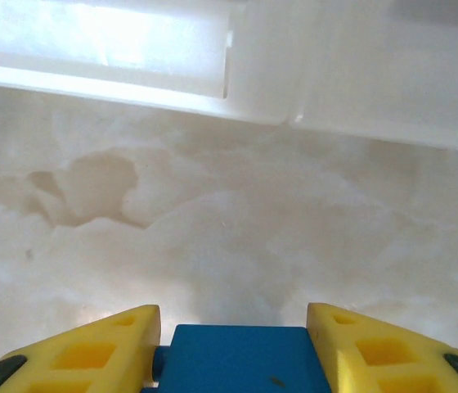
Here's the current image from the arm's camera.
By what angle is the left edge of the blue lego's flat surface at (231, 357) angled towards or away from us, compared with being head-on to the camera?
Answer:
2 degrees towards
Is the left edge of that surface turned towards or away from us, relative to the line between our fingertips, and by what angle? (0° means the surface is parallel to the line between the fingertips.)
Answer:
1 degree towards
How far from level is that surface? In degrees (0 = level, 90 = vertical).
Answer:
80 degrees
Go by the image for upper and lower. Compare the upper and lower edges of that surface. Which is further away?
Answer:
upper
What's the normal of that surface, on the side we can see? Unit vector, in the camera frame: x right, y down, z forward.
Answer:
[0.02, -0.95, -0.31]
